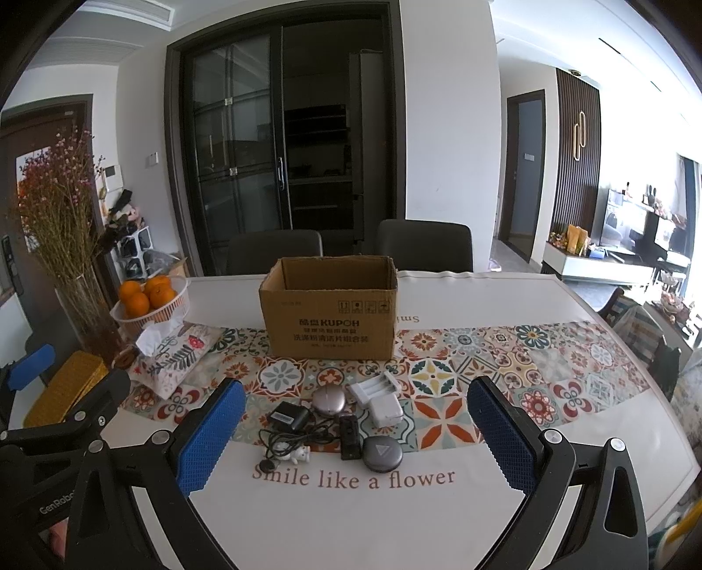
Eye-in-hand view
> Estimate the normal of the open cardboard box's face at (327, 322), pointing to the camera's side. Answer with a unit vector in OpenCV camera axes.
x=-0.10, y=0.45, z=-0.89
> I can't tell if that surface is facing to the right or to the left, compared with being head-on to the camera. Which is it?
left
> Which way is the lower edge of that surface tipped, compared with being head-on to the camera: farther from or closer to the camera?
farther
